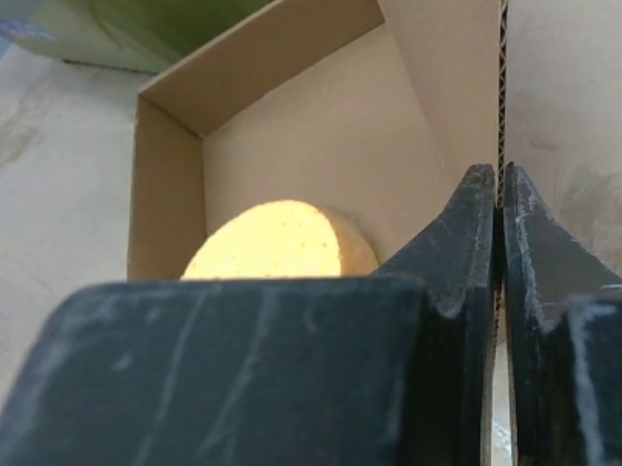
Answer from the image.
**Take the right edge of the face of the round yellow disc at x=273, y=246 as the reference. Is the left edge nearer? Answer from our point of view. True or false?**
false

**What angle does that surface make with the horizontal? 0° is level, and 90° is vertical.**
3 degrees

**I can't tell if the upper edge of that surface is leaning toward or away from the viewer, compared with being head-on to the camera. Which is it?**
away

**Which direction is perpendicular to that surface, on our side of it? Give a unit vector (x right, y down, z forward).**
x=-0.55, y=-0.42, z=-0.72

